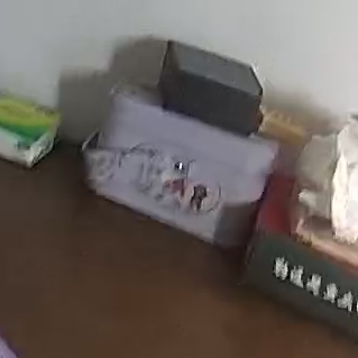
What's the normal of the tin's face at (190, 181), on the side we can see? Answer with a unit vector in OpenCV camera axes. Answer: x=-0.11, y=0.23, z=-0.97
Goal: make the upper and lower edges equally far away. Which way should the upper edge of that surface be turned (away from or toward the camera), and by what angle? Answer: turn it away from the camera by 13 degrees
